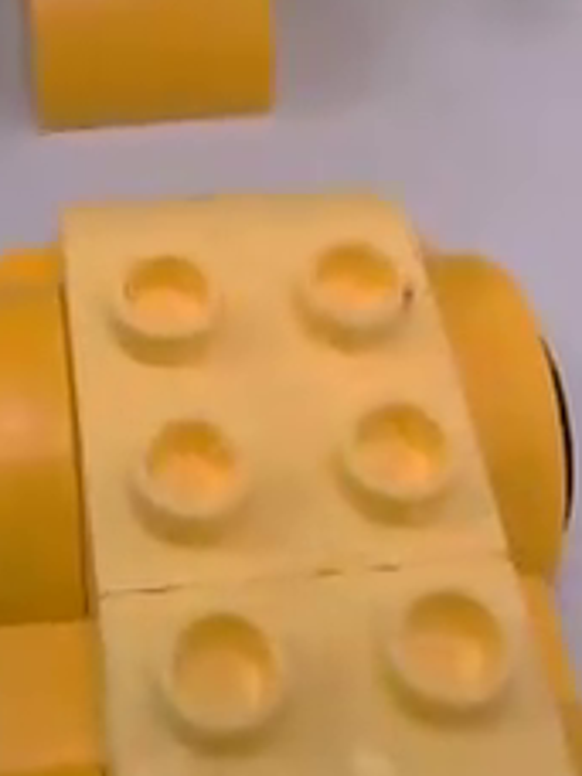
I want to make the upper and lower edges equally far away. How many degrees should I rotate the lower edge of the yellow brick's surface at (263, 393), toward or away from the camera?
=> Turn it 33° away from the camera
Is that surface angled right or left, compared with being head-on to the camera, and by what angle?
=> 7° right
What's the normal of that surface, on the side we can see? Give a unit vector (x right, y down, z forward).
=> x=0.12, y=-0.55, z=-0.83
